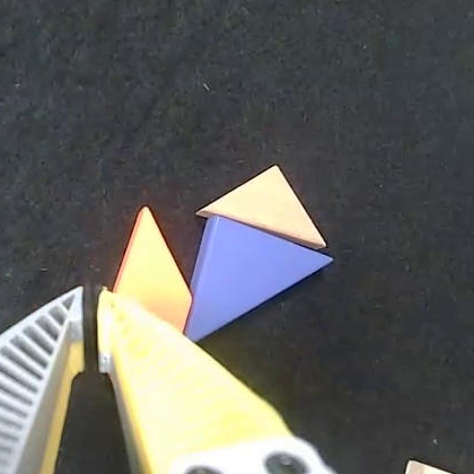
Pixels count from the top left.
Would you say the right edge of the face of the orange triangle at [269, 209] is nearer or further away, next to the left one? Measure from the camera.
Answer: further away
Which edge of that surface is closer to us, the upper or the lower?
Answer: lower
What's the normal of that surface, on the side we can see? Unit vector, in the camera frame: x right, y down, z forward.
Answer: x=0.40, y=-0.15, z=-0.91
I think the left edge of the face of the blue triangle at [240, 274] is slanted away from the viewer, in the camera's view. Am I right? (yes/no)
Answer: no
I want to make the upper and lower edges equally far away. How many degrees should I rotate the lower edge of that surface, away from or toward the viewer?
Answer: turn it 7° away from the viewer
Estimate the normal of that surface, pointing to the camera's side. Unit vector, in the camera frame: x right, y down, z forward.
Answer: x=0.44, y=-0.17, z=-0.88
